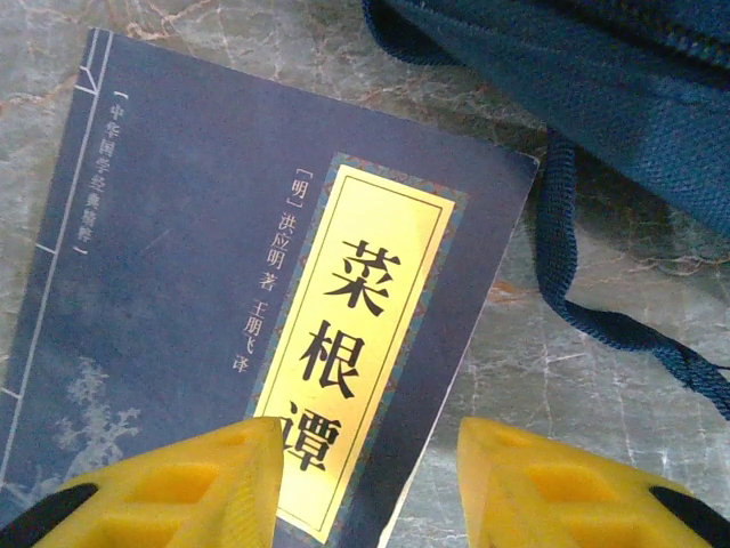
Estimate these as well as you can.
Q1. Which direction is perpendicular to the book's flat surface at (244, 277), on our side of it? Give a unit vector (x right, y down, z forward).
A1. [-0.23, 0.01, -0.97]

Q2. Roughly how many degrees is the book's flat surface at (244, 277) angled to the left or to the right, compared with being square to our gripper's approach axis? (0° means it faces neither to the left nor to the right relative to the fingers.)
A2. to the left by 14 deg

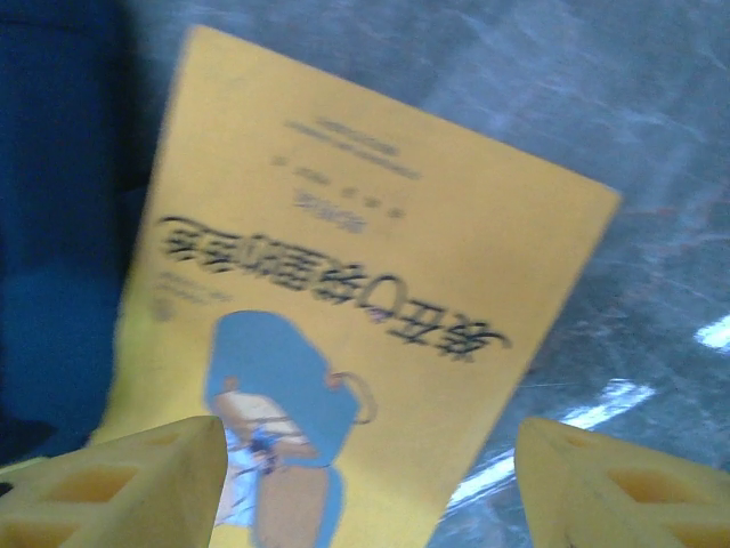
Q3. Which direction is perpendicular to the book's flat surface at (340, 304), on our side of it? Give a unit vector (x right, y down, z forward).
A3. [-0.33, 0.18, -0.93]

